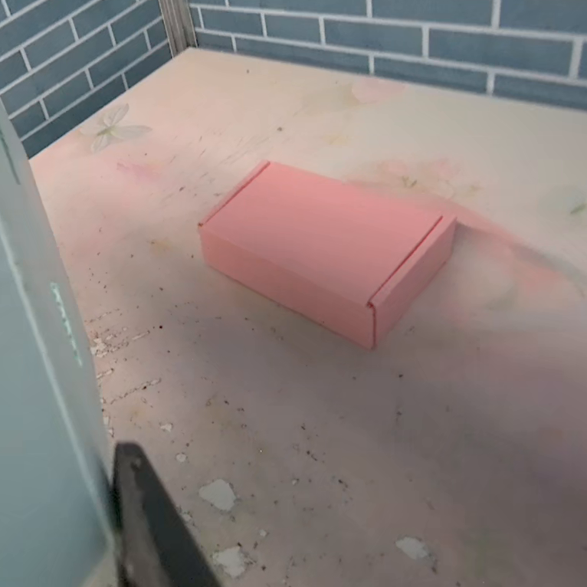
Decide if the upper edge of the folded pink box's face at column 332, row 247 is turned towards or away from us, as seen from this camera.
away

